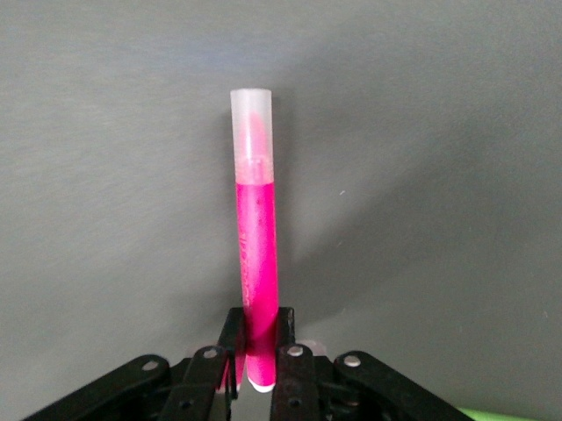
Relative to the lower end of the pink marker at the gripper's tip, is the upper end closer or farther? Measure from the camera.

closer

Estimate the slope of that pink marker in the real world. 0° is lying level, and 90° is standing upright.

3 deg

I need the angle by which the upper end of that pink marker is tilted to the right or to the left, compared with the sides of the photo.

2 deg left

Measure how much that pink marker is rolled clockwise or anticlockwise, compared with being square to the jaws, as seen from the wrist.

0 deg

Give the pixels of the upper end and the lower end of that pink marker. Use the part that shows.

(253, 89) and (263, 391)

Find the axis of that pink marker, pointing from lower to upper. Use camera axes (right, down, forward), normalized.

x=-0.02, y=-0.98, z=-0.21

